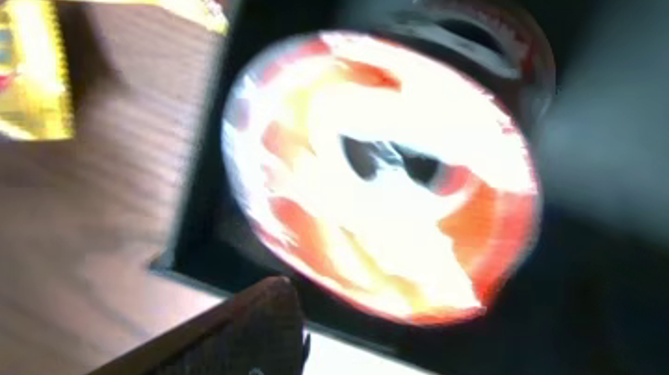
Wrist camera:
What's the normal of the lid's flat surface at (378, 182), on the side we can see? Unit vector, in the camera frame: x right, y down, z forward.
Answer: x=-0.44, y=0.38, z=-0.81
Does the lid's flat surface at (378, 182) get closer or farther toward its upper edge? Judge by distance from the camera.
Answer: closer
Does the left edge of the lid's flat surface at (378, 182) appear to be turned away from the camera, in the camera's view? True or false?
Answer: true
